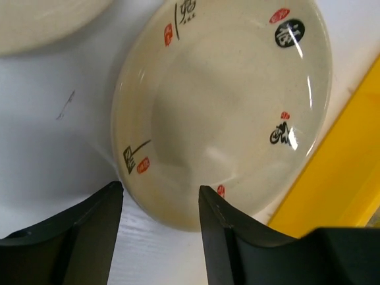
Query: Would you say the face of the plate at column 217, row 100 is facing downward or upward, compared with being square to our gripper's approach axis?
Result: Up.
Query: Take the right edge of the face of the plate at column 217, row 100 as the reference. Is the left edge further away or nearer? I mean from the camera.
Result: Nearer.
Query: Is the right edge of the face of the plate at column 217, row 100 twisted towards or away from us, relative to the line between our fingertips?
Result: Away.
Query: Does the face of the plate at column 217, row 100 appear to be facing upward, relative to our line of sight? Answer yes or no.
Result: No.
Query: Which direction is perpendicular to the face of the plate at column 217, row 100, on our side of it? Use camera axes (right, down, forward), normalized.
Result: [0.48, 0.31, -0.82]
